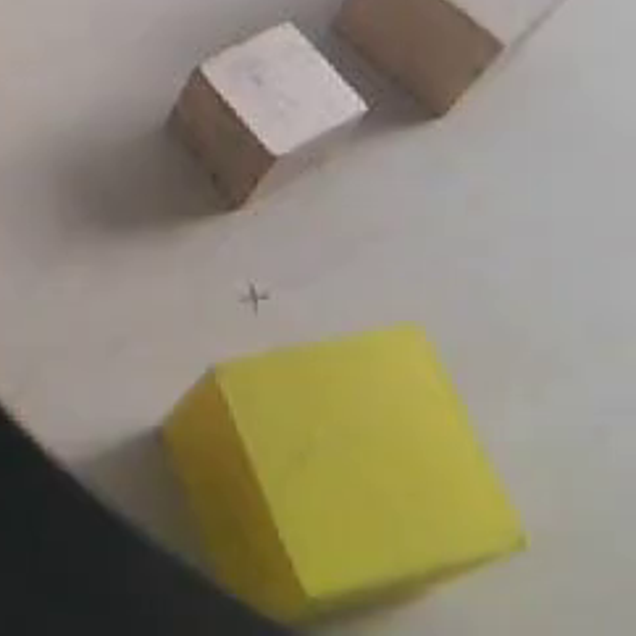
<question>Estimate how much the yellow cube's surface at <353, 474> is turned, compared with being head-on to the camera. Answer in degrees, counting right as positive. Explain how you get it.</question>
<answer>Normal (right, down, forward): (0.32, -0.39, -0.86)
Result: 21</answer>
